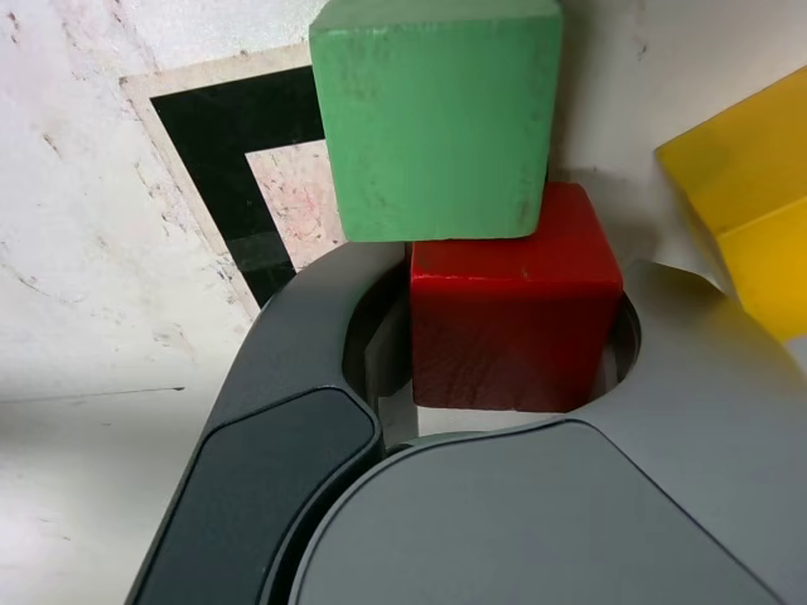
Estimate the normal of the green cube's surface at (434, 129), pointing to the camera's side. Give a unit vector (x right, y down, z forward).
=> [-0.07, 0.64, -0.77]
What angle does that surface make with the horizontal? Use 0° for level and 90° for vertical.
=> 3 degrees
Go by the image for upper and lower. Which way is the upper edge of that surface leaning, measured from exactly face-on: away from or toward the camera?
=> Toward
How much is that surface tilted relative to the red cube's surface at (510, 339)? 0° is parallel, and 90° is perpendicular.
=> 1 degree
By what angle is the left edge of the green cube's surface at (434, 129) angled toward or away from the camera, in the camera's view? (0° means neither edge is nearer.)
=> Away by 1 degree
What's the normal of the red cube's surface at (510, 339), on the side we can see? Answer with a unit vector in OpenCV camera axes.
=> [-0.08, 0.62, -0.78]
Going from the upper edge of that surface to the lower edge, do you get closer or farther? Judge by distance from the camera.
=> Farther
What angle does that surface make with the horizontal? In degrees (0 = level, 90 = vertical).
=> 4 degrees
